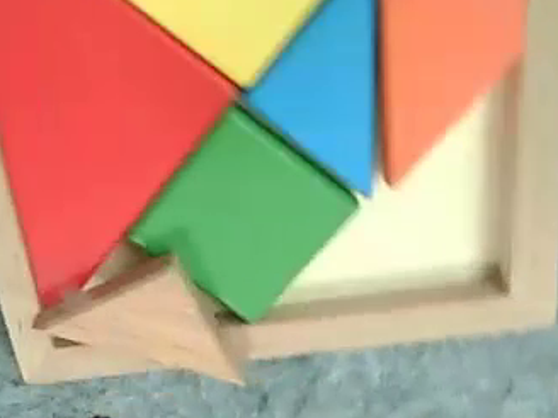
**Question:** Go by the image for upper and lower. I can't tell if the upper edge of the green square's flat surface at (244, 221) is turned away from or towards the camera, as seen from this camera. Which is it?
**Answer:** towards the camera

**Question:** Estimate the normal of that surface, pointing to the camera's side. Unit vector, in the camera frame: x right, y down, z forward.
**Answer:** x=0.08, y=0.35, z=-0.93

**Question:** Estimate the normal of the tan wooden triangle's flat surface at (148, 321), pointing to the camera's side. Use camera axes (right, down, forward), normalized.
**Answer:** x=0.05, y=0.60, z=-0.80

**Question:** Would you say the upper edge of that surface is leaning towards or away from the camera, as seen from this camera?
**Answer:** towards the camera

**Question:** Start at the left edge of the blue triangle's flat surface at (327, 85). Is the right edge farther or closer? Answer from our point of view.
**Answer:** farther

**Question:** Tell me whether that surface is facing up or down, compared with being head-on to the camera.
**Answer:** down

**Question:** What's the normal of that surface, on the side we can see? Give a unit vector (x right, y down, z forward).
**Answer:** x=0.09, y=0.34, z=-0.94

